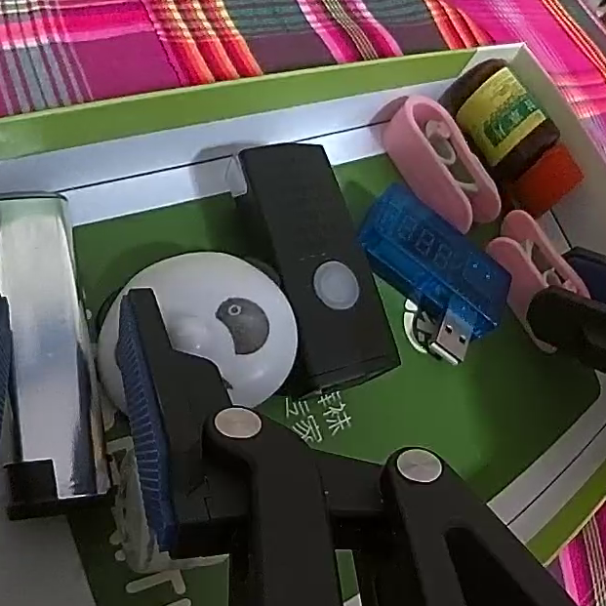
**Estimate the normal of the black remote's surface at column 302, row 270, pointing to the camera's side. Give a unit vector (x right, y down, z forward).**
[0.47, -0.35, -0.81]

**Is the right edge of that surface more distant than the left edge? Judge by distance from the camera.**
yes

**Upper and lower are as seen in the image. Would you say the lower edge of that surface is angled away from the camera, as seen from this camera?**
no

